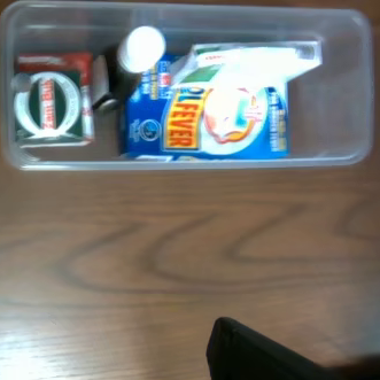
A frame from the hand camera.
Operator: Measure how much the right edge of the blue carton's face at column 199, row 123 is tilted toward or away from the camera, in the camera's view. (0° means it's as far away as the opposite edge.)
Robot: away by 31°
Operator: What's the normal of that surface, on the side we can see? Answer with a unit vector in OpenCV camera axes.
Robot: (0.50, 0.00, -0.87)
